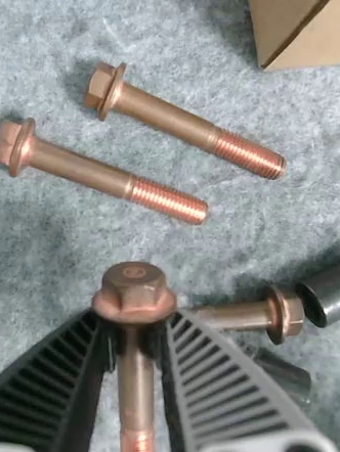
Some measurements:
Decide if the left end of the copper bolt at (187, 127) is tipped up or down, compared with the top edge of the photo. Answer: Up
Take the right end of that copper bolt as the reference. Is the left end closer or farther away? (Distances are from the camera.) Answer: Closer
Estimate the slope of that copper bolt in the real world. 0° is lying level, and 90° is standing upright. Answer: 6°
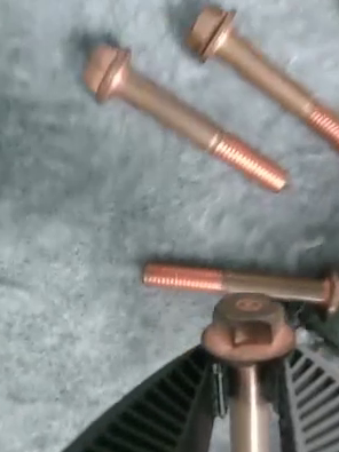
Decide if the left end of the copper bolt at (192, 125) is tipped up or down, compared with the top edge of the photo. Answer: Up
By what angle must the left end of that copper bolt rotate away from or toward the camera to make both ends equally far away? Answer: Turn it away from the camera by 5°
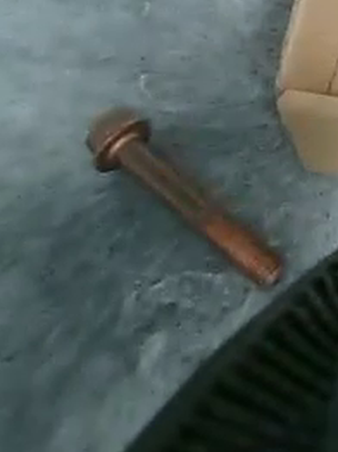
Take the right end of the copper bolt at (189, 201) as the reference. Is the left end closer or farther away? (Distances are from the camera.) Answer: Farther away
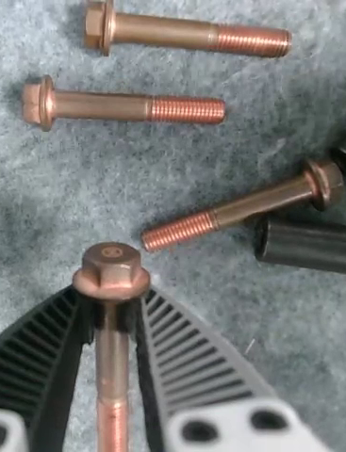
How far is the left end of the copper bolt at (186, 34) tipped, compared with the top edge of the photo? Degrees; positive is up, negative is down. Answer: 6
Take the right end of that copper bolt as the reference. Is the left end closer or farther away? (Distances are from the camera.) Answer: Closer
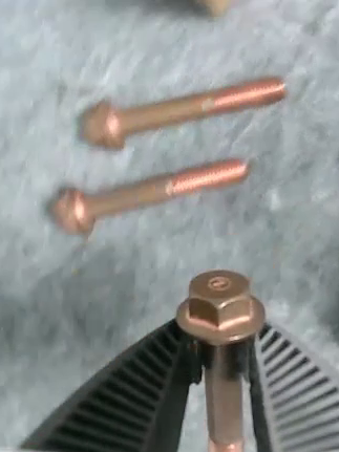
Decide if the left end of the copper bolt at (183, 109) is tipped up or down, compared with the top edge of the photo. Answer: Down
